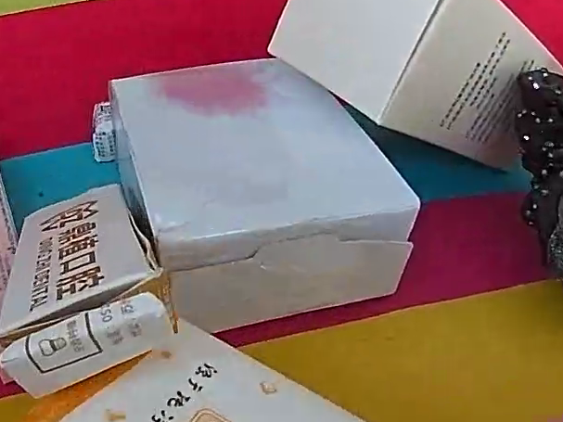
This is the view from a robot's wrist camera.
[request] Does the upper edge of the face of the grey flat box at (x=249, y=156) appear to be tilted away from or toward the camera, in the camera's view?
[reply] away
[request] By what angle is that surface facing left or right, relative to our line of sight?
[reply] right by 3 deg
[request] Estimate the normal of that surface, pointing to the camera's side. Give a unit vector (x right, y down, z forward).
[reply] x=0.07, y=-0.76, z=-0.65
